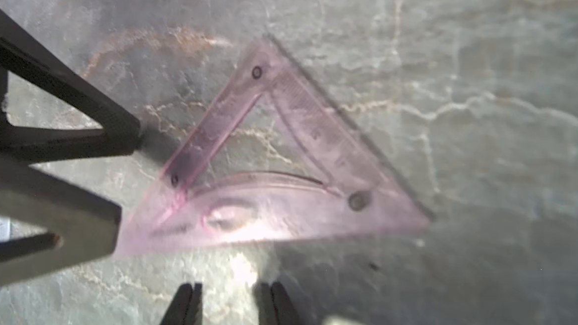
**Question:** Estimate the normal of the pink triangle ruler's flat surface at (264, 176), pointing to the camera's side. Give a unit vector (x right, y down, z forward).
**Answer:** (-0.48, -0.03, -0.88)

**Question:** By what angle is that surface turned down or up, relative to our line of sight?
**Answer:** 0°

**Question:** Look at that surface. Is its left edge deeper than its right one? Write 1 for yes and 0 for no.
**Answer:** 1

